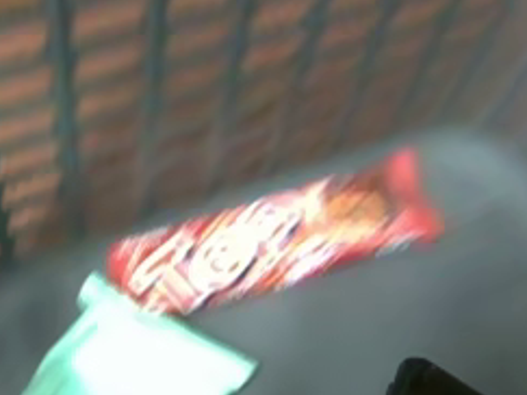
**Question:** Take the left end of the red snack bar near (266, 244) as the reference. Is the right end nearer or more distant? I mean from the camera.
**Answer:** more distant

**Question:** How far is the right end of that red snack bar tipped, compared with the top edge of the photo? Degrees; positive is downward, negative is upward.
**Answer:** -17

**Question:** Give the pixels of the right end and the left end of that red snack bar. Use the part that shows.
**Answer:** (430, 193) and (113, 291)

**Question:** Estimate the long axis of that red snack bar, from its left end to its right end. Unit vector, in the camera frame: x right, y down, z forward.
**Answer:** [0.87, -0.26, 0.41]

